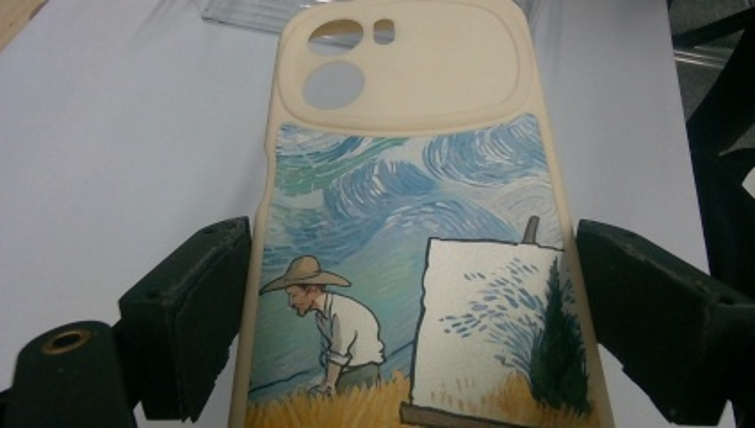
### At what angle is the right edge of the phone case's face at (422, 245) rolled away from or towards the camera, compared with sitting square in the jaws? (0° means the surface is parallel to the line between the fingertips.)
0°

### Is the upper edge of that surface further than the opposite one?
Yes

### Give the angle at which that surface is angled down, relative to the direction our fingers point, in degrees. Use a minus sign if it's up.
-42

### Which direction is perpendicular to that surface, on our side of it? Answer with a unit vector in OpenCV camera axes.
x=0.00, y=-0.42, z=-0.91

